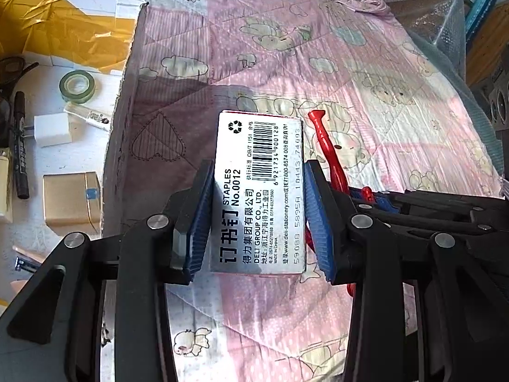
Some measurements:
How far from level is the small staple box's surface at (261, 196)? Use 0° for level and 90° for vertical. 21°
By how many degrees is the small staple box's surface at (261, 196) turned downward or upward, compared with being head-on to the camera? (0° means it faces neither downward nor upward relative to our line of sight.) Upward by 7°
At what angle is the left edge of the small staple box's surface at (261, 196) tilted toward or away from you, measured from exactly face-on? Toward me by 7°
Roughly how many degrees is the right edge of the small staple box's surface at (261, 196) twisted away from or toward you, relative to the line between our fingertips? Away from me by 6°
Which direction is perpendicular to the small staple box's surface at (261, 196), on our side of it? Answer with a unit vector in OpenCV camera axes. [0.10, -0.14, -0.99]
